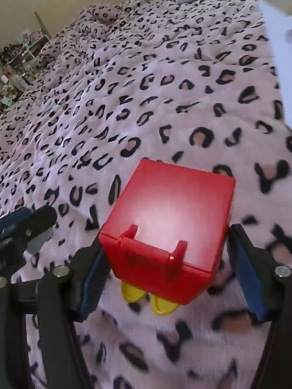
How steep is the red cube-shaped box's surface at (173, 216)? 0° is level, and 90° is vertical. 17°
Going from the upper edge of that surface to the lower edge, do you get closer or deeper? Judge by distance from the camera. closer
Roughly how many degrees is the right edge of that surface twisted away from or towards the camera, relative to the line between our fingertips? towards by 7°
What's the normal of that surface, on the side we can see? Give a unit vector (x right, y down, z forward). x=-0.20, y=-0.50, z=-0.84
